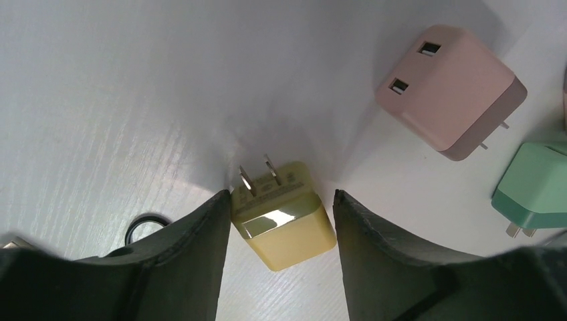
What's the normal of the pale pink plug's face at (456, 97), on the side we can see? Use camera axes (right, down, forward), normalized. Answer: [0.07, 0.46, -0.89]
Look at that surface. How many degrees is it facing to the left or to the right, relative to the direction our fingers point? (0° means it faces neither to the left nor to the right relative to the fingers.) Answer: 5 deg to the right
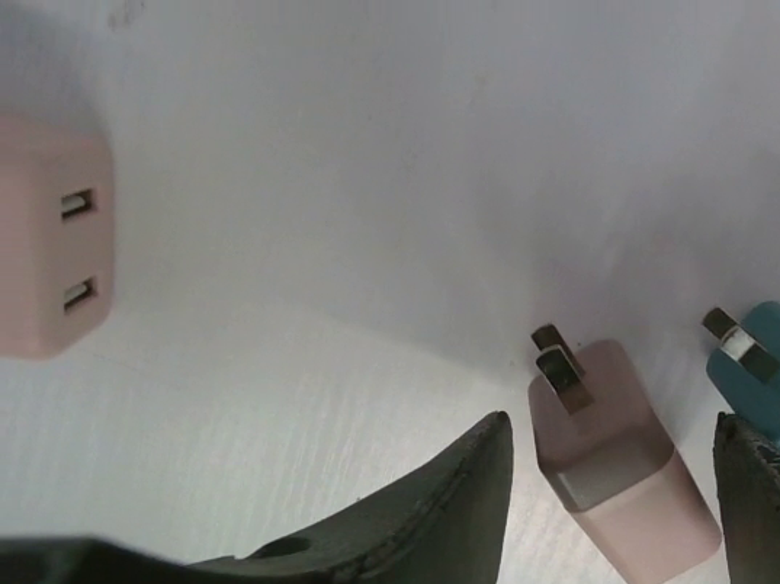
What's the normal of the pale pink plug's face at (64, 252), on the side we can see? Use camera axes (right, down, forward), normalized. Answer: [0.98, 0.18, -0.10]
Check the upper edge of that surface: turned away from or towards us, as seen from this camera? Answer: Towards us
